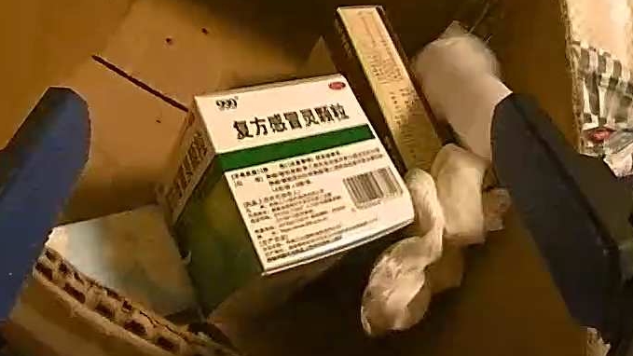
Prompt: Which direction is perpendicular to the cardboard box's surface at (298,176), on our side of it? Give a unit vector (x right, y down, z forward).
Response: (0.39, -0.40, -0.83)

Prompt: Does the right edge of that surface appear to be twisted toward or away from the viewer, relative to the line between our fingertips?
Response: away from the viewer

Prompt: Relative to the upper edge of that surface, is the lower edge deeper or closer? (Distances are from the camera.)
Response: closer

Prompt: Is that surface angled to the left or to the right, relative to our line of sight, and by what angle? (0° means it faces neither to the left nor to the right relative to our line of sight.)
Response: 23 degrees to the right

